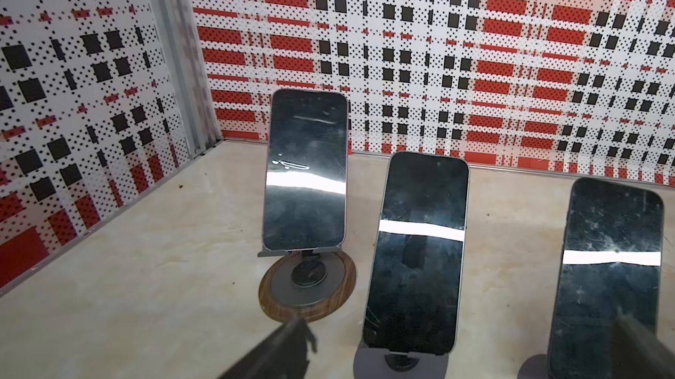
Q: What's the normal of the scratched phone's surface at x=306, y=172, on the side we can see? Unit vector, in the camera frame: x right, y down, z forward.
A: x=-0.08, y=-0.10, z=-0.99
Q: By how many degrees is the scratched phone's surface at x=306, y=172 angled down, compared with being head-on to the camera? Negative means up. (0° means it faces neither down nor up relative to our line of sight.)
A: -8
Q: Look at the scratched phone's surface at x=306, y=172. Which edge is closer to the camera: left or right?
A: Right.
